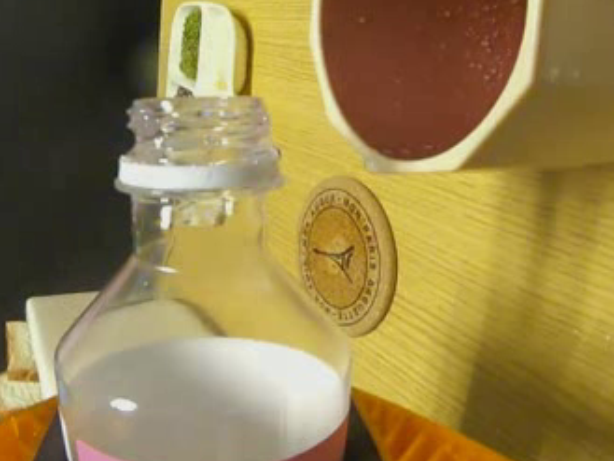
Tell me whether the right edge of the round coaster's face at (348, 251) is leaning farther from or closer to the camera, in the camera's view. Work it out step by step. Normal (right, down, forward): (-0.87, -0.03, -0.50)
Result: closer
